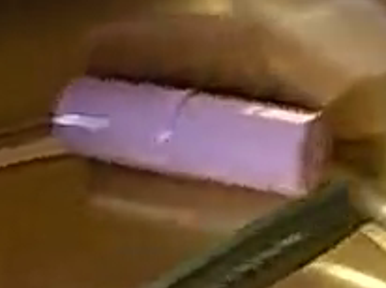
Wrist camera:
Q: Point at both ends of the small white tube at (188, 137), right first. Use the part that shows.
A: (326, 161) and (51, 110)
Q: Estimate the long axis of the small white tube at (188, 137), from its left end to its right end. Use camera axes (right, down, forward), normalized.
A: (0.88, 0.16, -0.45)
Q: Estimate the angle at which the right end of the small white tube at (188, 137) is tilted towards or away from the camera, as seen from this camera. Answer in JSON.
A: {"direction": "towards", "degrees": 28}
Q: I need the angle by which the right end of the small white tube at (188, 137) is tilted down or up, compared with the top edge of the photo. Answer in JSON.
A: {"direction": "down", "degrees": 11}
